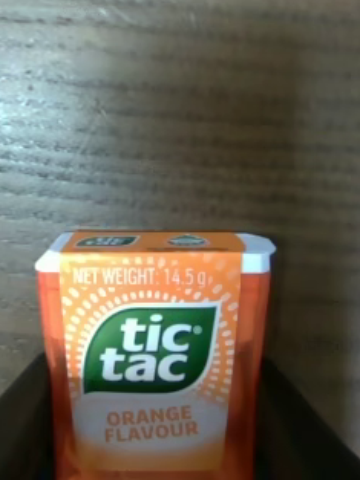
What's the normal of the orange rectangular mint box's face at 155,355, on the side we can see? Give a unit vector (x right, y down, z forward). (0.09, 0.21, -0.97)
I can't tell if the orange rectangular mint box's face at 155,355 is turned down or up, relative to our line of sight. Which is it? down
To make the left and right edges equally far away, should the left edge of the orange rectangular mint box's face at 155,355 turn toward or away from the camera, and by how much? turn it 2 degrees away from the camera
